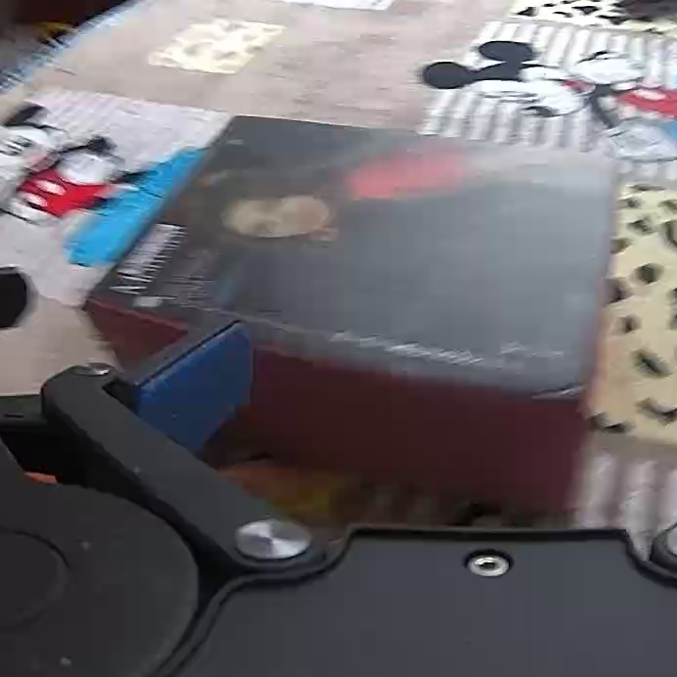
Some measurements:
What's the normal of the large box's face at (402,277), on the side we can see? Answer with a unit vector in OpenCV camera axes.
[-0.14, -0.66, -0.74]

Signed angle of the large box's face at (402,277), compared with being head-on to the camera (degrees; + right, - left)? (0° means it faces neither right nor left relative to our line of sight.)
-7

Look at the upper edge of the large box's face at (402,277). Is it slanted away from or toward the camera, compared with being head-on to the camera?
away

